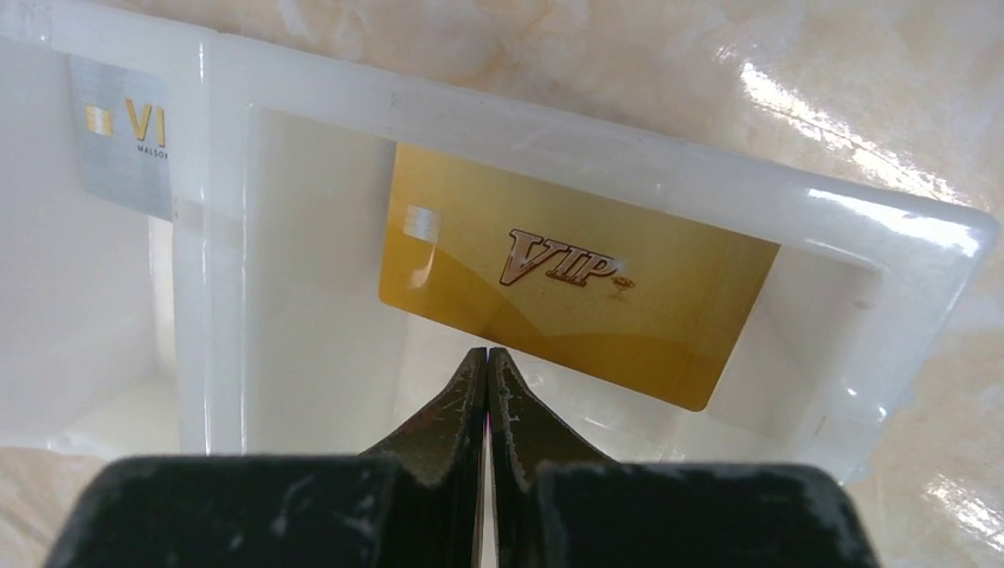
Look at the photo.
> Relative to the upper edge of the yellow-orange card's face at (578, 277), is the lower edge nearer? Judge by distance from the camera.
nope
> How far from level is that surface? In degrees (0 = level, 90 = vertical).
2°
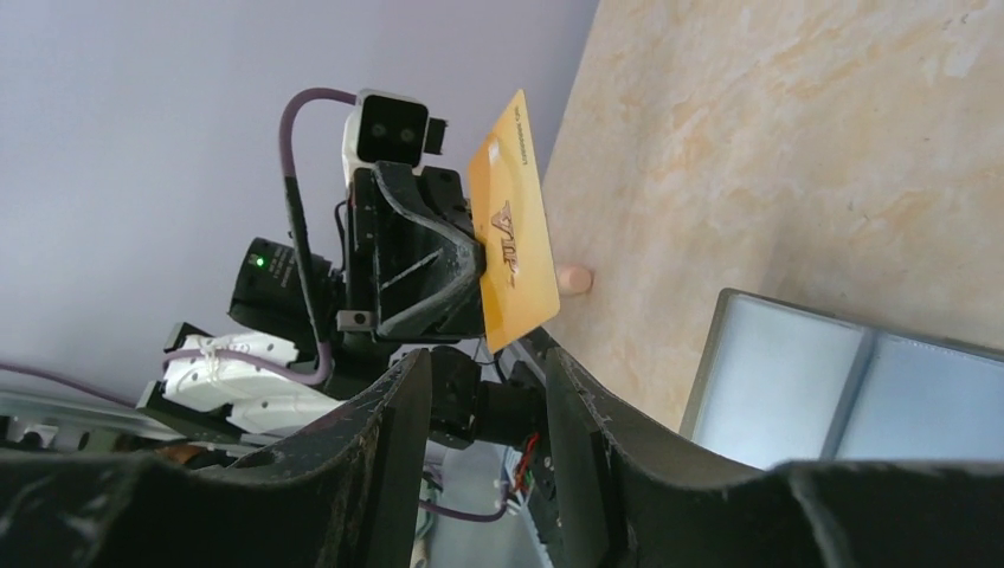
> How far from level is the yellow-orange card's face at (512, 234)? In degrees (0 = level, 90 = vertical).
16°
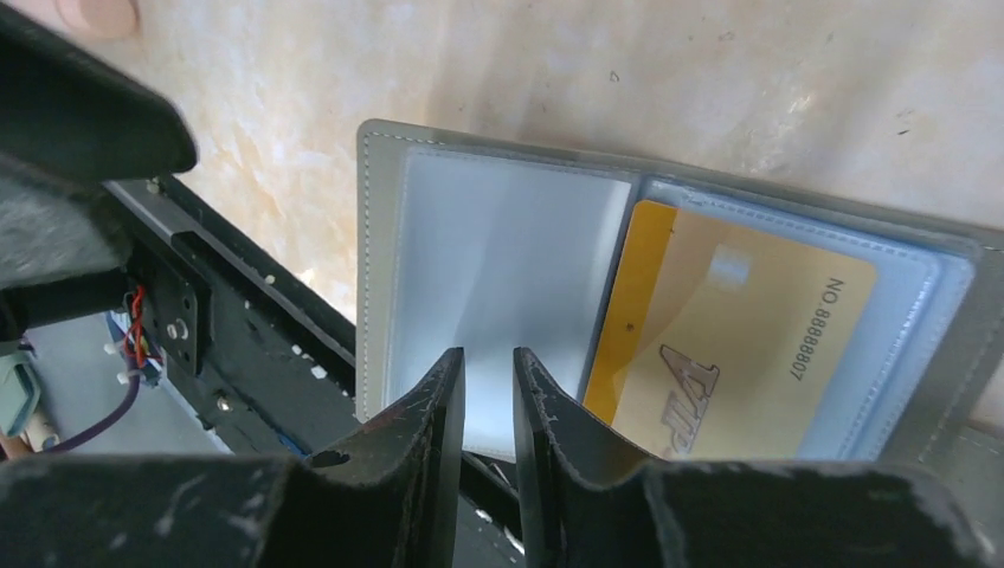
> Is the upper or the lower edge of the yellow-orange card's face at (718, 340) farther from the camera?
the lower edge
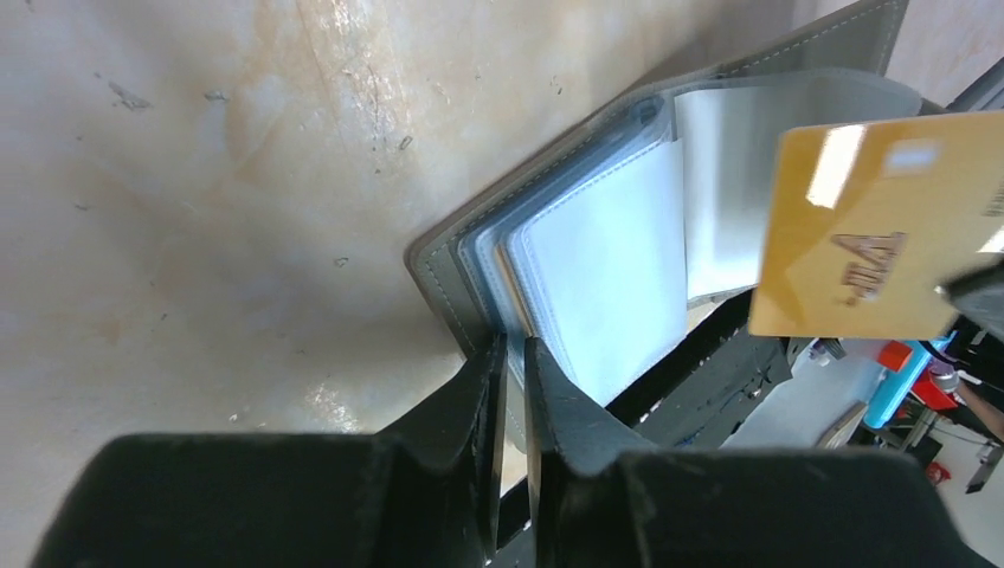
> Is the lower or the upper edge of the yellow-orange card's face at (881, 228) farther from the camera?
the lower edge
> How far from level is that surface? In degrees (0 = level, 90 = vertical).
50°
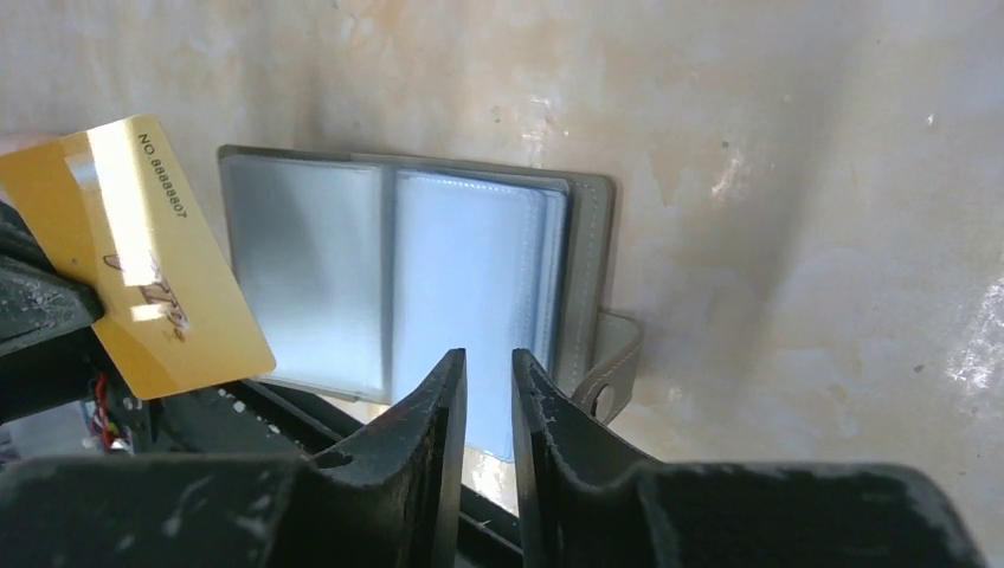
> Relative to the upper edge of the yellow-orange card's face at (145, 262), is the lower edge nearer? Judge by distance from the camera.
nope
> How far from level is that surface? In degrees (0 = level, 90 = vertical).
32°
